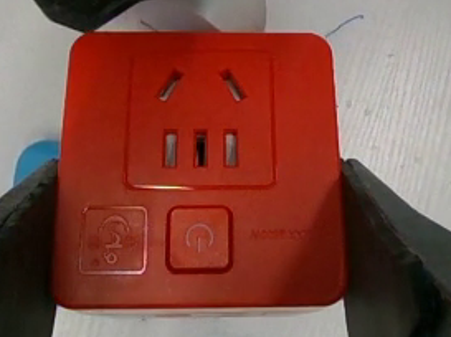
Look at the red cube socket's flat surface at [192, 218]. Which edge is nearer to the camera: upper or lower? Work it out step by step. Normal (right, down, forward): x=0.02, y=-0.25, z=-0.97
Result: Lower.
